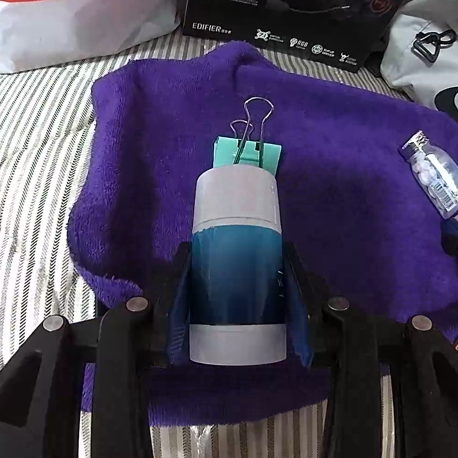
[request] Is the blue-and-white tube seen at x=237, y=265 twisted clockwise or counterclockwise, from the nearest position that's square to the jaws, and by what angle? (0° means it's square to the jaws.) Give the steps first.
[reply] Ends: upper x=237, y=165; lower x=237, y=365
Axis, lower to upper (right, down, forward): (0.01, -0.96, 0.28)
Fingers: (0.01, -0.43, 0.90)
Result: 0 degrees
